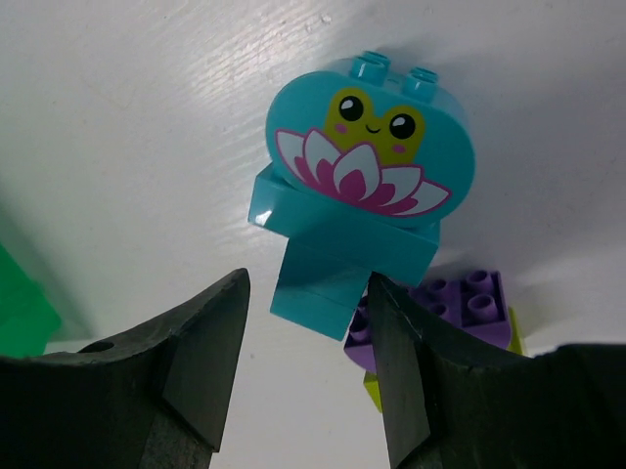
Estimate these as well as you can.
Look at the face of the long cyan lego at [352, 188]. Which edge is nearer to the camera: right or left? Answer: right
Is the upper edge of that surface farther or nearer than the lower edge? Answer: nearer
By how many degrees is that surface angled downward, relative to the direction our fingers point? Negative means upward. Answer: -17
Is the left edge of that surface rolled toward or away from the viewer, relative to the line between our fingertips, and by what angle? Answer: away by 14°
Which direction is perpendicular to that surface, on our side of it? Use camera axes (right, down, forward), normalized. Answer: x=-0.27, y=0.53, z=-0.80
